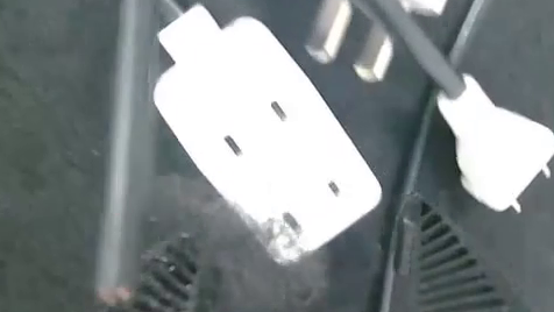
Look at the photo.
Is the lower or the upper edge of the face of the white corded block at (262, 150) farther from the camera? the lower edge
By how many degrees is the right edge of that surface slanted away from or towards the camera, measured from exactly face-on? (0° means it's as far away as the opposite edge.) away from the camera by 4 deg
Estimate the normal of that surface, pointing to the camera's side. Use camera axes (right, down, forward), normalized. [0.10, 0.35, -0.93]
